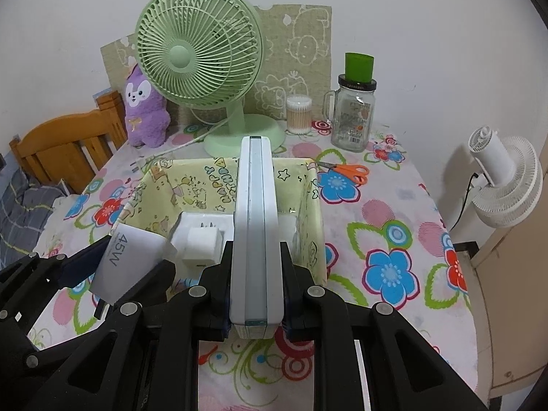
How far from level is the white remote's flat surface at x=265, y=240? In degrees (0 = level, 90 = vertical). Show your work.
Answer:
Normal (right, down, forward): x=0.04, y=-0.66, z=-0.75
Up: x=-0.04, y=-0.68, z=-0.73
Result: 5 degrees.
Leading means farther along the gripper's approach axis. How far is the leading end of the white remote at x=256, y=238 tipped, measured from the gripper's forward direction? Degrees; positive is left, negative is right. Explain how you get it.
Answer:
Ends: upper x=255, y=136; lower x=257, y=339
Axis, lower to upper (right, down, forward): x=-0.06, y=-0.74, z=0.66
Fingers: x=-0.08, y=-0.31, z=0.95
Result: 0
